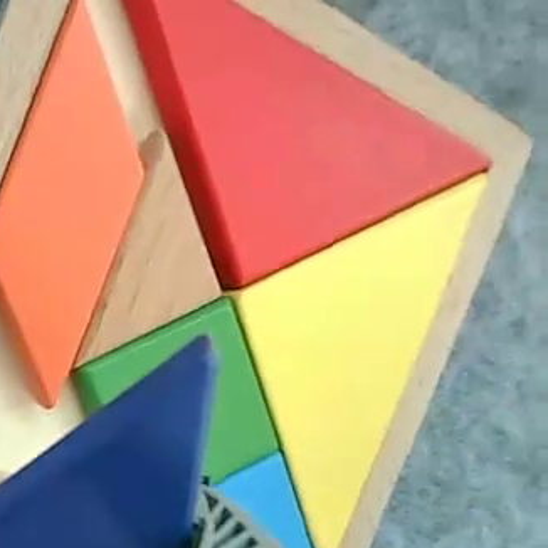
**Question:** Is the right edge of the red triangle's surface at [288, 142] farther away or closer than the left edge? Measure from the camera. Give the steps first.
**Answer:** Normal (right, down, forward): x=0.58, y=-0.02, z=-0.82
Result: farther away

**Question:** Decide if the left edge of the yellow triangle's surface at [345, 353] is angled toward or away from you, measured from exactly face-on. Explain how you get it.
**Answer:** Normal (right, down, forward): x=0.59, y=0.00, z=-0.81
Result: toward

